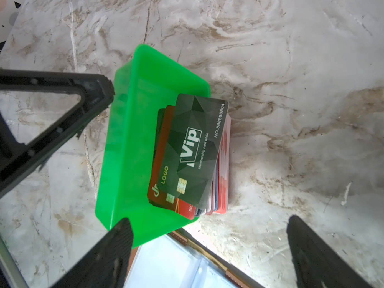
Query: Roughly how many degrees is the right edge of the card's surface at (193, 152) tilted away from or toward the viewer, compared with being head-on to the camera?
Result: 24° toward the viewer
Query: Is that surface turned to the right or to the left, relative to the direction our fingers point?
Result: To the left
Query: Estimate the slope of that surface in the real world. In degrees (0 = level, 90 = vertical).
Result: 2°
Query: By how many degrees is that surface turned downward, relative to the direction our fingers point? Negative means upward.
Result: -35
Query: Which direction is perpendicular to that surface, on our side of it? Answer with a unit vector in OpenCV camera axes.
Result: [-0.41, -0.03, -0.91]
